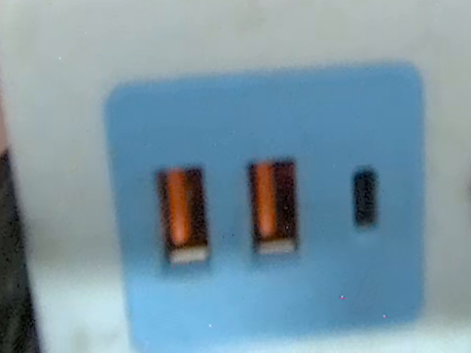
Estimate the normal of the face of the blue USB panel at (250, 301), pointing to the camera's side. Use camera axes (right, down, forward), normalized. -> [-0.07, 0.65, -0.75]
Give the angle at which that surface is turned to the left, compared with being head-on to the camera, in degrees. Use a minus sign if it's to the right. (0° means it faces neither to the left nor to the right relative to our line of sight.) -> 4
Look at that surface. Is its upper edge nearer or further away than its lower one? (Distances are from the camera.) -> Nearer
